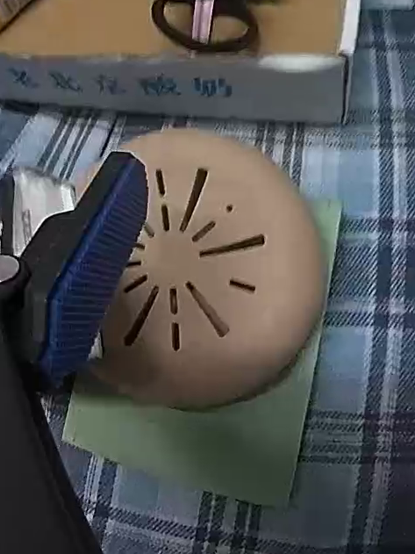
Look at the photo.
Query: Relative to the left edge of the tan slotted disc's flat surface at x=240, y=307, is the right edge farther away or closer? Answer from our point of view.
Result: closer
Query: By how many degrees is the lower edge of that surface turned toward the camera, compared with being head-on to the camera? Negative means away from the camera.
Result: 7
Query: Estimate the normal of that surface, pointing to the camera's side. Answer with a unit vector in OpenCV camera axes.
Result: [-0.27, -0.19, -0.95]
